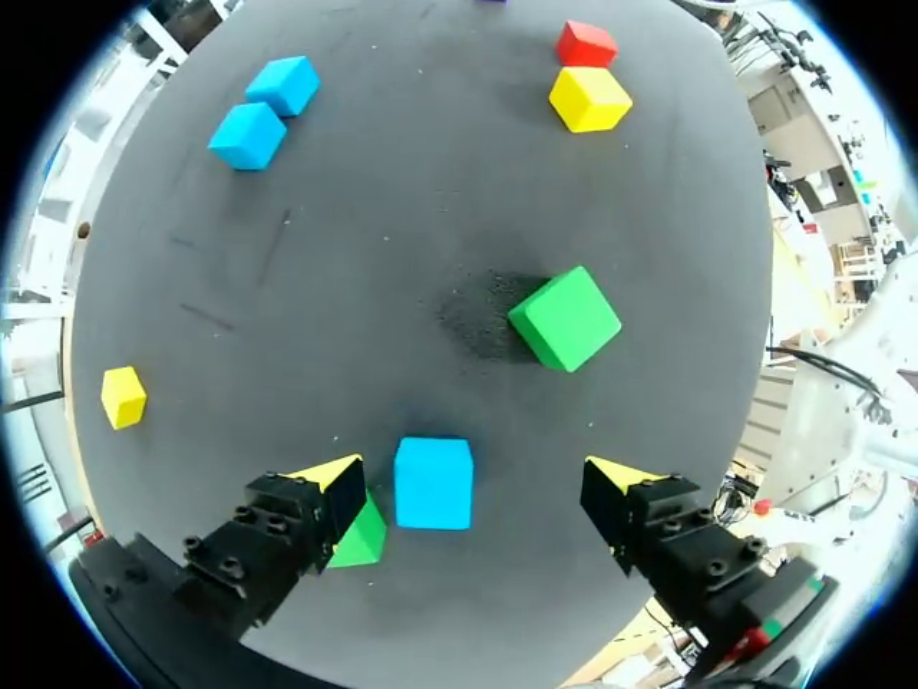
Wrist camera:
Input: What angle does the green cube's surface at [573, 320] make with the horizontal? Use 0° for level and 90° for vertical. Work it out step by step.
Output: Normal (right, down, forward): x=0.03, y=0.02, z=-1.00
Up: x=0.04, y=0.03, z=-1.00
Result: 1°
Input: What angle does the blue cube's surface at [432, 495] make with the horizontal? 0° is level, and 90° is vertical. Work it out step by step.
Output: Normal (right, down, forward): x=0.04, y=-0.10, z=-0.99
Up: x=0.04, y=0.03, z=-1.00
Result: 8°
